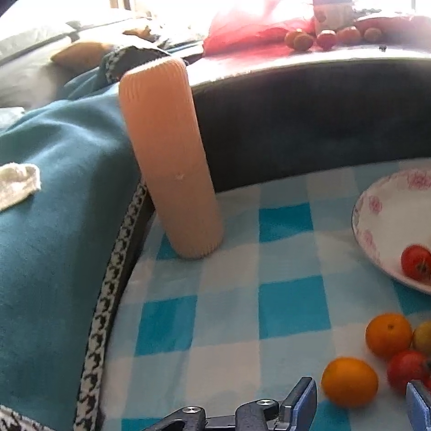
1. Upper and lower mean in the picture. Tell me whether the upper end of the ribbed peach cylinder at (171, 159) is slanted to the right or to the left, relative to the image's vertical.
to the left
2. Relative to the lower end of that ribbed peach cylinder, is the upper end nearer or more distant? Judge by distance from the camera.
nearer
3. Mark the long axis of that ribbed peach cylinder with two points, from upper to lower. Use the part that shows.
(148, 62) and (204, 256)
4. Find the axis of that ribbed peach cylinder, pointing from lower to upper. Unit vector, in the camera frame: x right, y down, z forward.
[-0.27, -0.81, -0.52]
